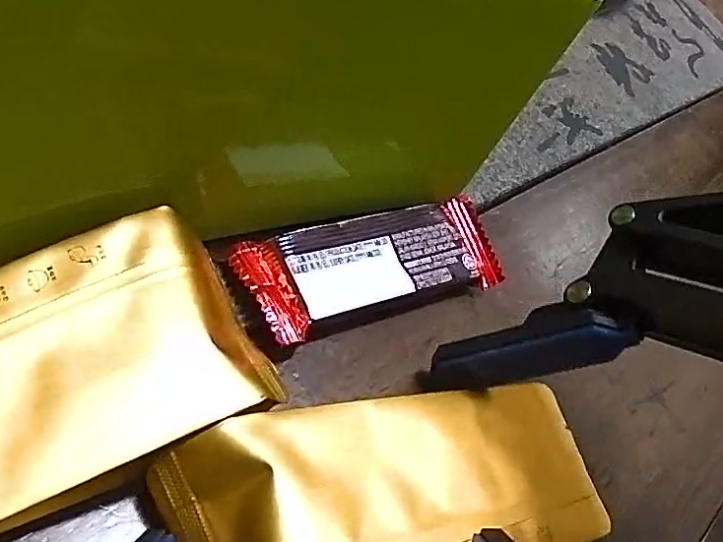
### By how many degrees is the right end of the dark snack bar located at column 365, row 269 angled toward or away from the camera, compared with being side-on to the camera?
away by 37°

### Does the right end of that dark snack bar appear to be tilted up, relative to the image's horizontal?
yes

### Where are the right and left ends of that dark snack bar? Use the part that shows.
column 496, row 238 and column 235, row 301

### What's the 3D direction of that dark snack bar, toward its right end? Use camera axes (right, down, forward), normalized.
[0.79, -0.20, 0.58]

